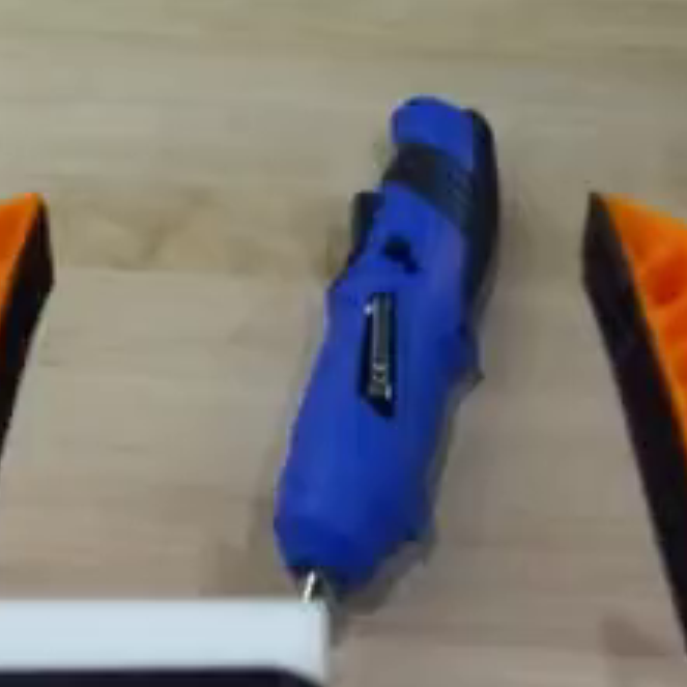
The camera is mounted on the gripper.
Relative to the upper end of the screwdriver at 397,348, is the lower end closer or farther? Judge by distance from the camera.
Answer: Closer
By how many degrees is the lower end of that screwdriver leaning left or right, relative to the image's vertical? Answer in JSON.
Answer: {"direction": "left", "degrees": 16}
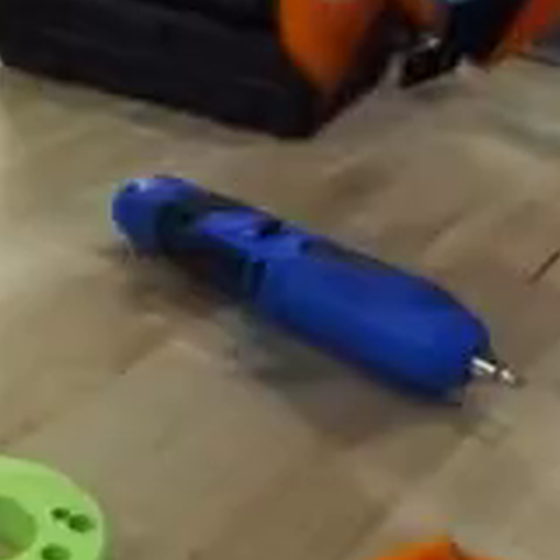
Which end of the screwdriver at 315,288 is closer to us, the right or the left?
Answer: Right
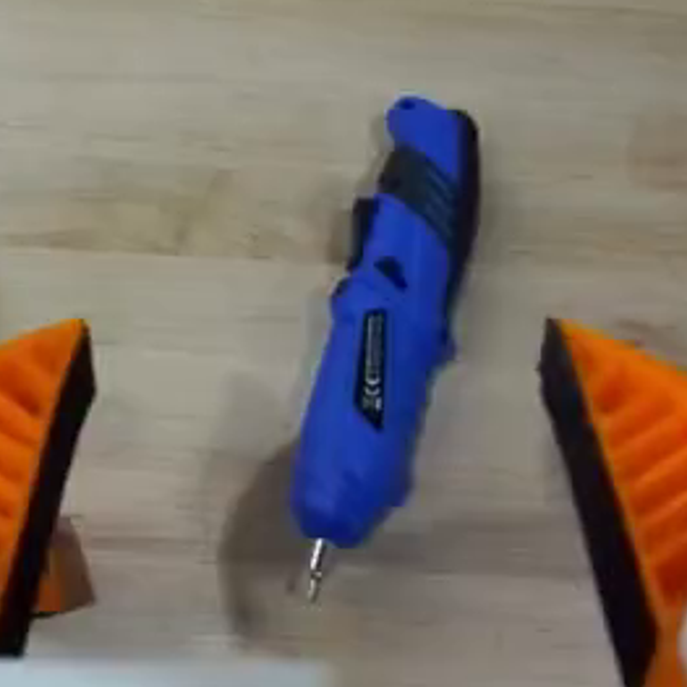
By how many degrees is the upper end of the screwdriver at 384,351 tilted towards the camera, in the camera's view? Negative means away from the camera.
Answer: -17
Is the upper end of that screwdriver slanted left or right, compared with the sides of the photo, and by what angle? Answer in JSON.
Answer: {"direction": "right", "degrees": 15}
